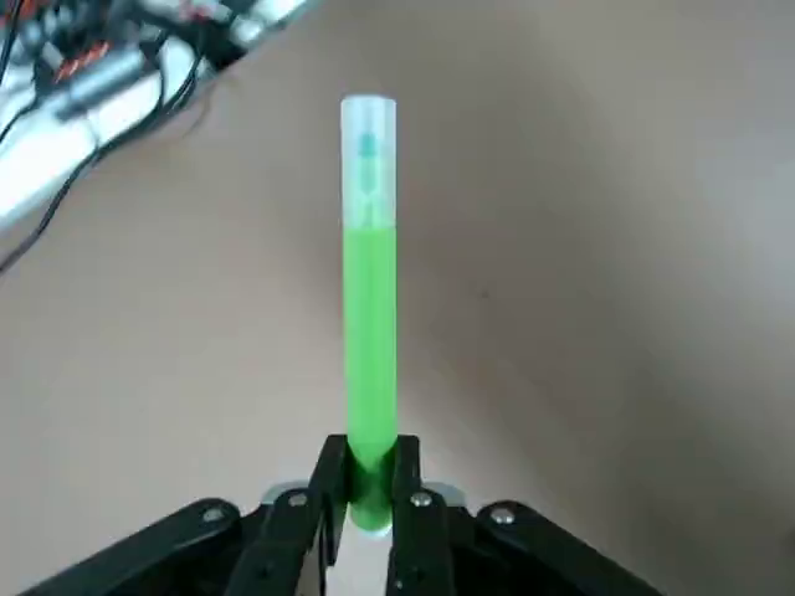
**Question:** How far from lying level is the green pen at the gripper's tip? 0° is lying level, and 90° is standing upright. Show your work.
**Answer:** Ends: upper column 370, row 96; lower column 371, row 532
Axis, lower to upper (right, down, forward): (0.01, -0.99, -0.14)
Up: (-0.02, -0.05, -1.00)
Result: 11°.

